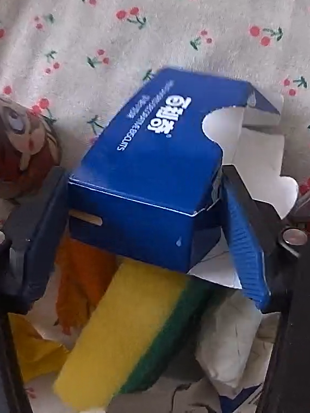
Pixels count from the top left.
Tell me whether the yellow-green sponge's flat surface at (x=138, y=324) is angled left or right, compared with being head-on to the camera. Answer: left
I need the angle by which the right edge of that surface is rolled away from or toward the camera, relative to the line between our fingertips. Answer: 14° toward
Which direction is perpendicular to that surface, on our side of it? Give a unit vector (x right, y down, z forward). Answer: x=-0.21, y=-0.07, z=-0.97
